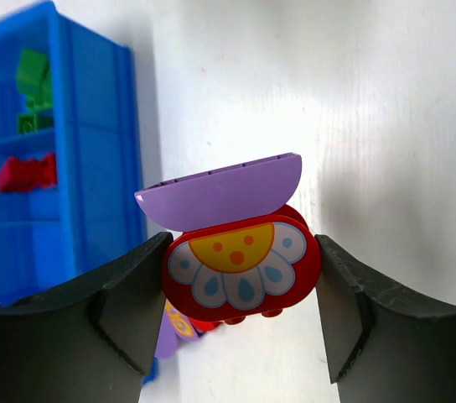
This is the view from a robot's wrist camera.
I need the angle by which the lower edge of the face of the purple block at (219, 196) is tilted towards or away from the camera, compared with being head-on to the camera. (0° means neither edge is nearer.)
11° away from the camera
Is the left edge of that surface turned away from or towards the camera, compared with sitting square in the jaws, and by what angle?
0°
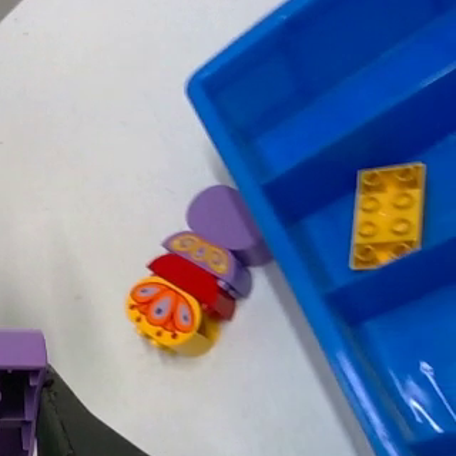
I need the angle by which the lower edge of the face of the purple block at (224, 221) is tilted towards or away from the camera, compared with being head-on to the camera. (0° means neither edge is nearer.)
27° towards the camera
